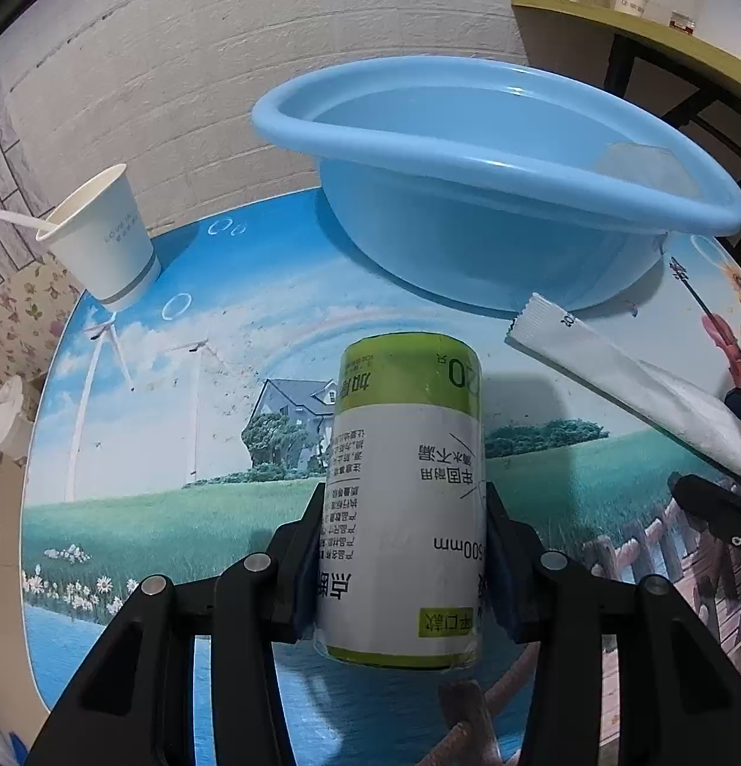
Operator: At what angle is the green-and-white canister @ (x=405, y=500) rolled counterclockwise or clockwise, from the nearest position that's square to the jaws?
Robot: 3° CW
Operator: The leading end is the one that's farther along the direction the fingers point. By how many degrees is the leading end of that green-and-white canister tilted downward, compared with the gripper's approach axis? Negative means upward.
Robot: -46
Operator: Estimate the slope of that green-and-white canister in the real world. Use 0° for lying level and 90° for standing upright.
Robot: 0°
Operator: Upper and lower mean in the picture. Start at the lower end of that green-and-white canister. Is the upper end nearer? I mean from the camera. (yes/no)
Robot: No
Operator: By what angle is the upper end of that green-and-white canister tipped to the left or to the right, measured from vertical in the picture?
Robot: 2° right
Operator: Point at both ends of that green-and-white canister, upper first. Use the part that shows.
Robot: (x=411, y=332) and (x=397, y=667)
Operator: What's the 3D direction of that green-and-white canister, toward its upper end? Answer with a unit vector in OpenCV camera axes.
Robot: [0.09, -0.85, 0.51]
